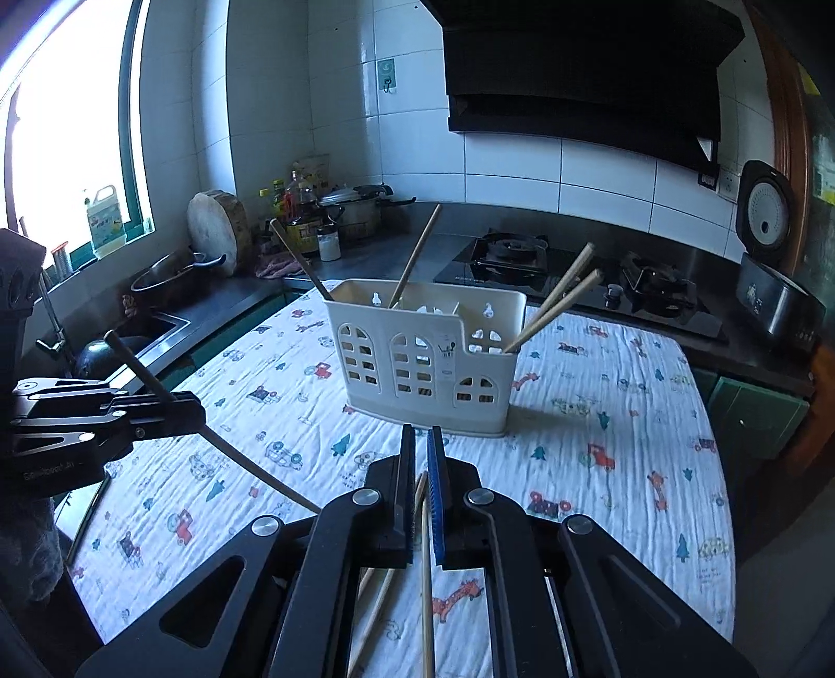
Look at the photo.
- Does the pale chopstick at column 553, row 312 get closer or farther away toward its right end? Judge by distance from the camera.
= closer
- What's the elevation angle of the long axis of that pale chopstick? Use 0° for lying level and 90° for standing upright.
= 53°
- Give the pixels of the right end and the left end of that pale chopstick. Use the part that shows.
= column 601, row 271 and column 504, row 353
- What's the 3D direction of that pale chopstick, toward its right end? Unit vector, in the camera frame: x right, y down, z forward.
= x=0.26, y=-0.42, z=-0.87
